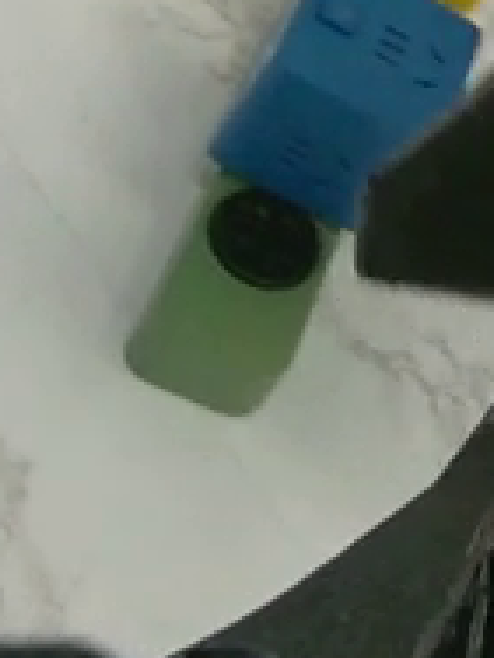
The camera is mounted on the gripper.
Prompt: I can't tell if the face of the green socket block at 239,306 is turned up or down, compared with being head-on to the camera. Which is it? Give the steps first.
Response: Normal (right, down, forward): x=0.26, y=-0.39, z=-0.88
Result: up

